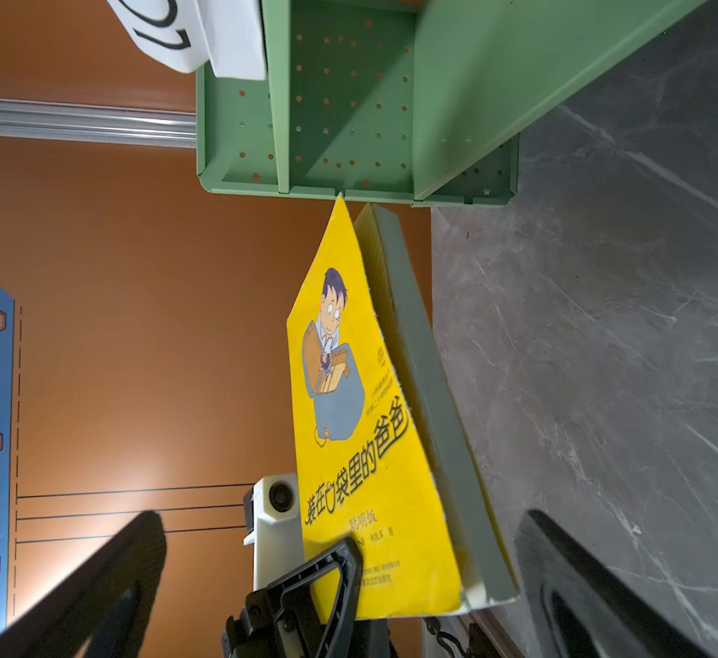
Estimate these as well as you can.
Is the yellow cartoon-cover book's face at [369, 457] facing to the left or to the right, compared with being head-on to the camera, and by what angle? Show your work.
Normal (right, down, forward): (-0.85, -0.09, -0.52)
Result: 57 deg left.
